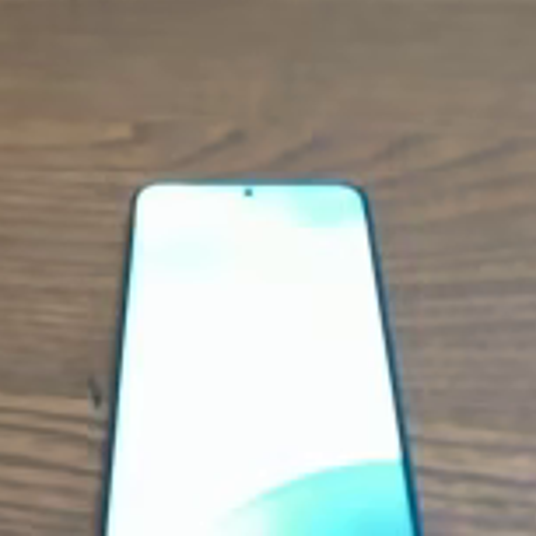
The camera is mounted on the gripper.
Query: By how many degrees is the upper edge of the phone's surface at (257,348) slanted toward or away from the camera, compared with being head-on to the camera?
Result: 41° away.
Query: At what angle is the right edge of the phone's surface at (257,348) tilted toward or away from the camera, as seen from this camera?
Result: 0°.
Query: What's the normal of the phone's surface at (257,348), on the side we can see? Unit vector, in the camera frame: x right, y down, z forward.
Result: x=0.00, y=-0.70, z=-0.72
